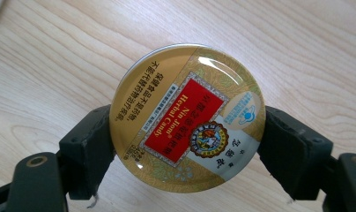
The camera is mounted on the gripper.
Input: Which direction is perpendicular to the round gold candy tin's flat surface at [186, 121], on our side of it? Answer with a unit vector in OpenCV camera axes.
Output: [0.04, 0.22, -0.97]
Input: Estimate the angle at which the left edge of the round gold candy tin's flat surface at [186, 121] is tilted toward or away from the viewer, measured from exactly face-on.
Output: 5° toward
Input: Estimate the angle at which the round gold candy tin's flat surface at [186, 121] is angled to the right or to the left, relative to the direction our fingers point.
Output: 1° left
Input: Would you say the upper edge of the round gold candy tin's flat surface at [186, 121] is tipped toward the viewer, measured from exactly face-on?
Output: yes
